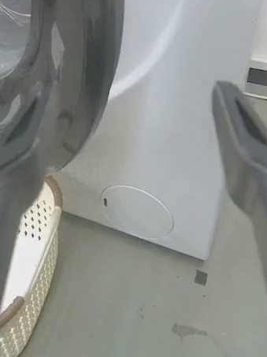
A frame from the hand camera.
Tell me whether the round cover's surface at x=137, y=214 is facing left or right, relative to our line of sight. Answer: left
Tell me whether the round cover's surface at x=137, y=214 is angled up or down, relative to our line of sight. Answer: down
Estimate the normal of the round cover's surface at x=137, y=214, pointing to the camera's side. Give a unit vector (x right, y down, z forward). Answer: x=-0.35, y=0.71, z=-0.61
